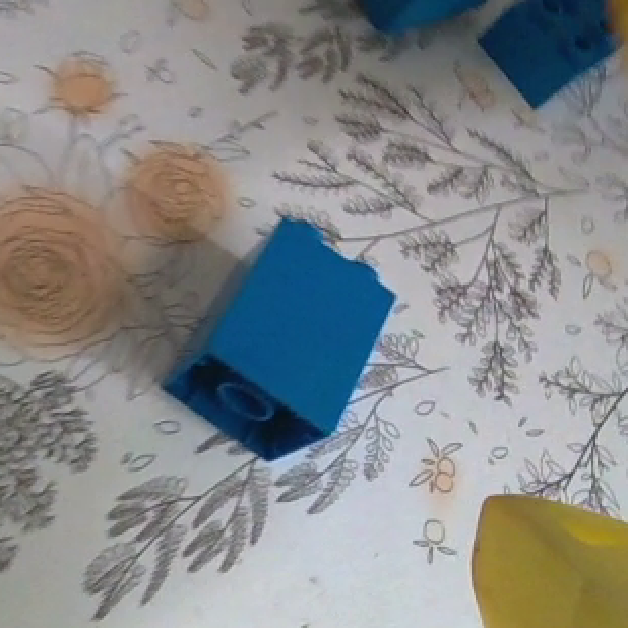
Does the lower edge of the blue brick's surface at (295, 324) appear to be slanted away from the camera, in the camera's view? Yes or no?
No.
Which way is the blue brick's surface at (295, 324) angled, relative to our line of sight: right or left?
Right.
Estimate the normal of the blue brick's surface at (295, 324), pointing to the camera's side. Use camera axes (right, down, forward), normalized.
(0.45, -0.34, -0.83)
